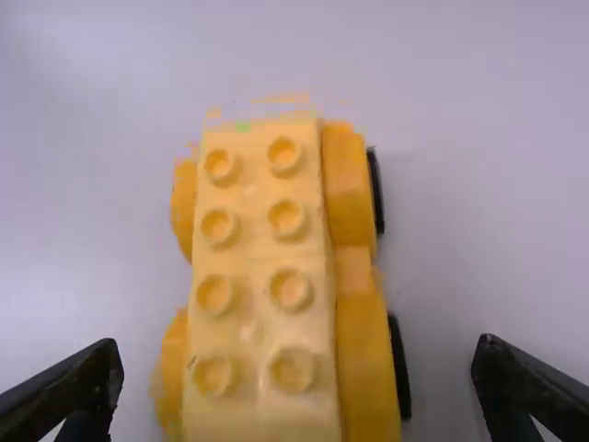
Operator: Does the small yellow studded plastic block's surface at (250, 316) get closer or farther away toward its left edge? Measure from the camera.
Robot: Farther away
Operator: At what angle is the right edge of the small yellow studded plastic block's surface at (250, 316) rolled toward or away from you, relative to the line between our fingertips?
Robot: Toward me by 9°
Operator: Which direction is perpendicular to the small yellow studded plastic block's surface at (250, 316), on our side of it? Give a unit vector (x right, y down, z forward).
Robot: (-0.18, -0.30, -0.94)
